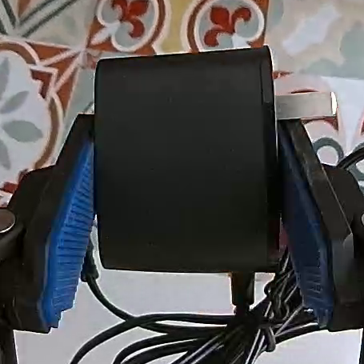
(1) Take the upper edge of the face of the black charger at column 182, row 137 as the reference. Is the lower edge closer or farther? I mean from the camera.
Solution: Closer
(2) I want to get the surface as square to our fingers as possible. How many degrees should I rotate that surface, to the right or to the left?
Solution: Turn it right by 6 degrees
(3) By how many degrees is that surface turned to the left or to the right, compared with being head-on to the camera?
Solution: Left by 5 degrees
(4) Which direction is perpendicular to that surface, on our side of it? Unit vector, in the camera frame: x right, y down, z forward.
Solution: [-0.09, -0.11, -0.99]
